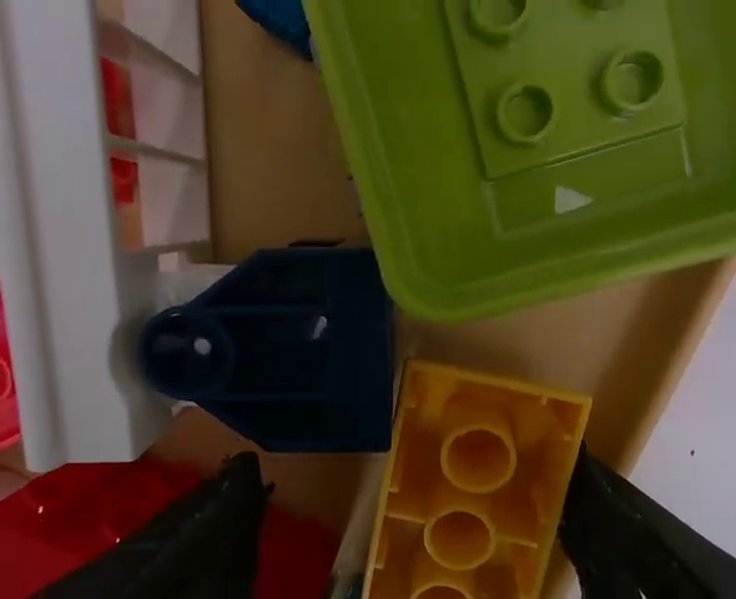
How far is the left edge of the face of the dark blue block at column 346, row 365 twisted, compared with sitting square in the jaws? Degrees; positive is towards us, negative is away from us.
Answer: -3
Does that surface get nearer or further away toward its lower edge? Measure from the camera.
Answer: further away
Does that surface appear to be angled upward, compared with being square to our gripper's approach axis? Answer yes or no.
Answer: yes
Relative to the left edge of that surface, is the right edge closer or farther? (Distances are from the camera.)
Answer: closer
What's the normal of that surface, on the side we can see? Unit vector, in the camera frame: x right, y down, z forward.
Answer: [-0.14, 0.14, -0.98]
